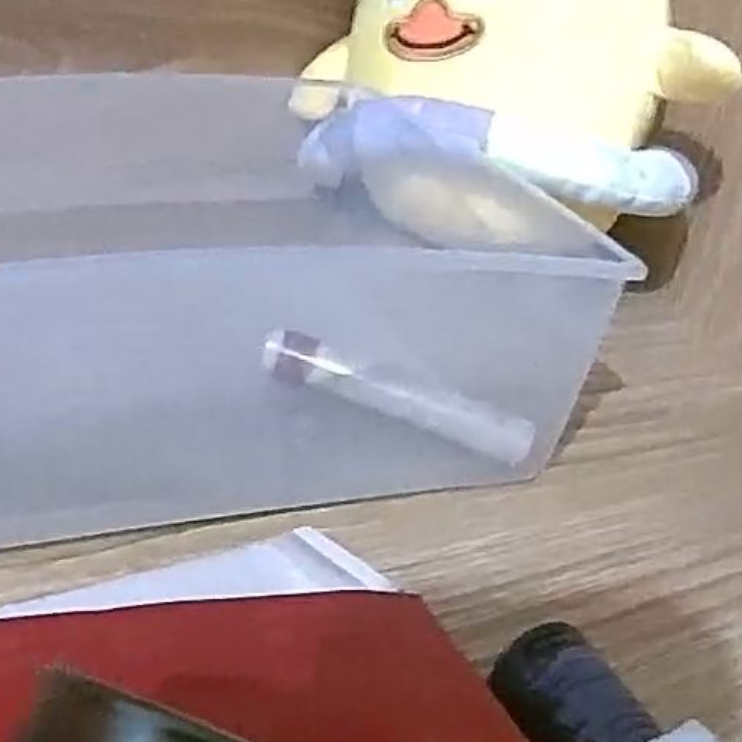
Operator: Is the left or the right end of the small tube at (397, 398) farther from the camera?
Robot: Right.
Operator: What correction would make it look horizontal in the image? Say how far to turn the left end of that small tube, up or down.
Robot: Turn it 21° down.
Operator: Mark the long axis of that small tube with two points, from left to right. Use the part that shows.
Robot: (262, 349) and (531, 451)
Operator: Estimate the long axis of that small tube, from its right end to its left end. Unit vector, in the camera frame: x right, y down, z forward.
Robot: x=-0.70, y=-0.26, z=-0.67
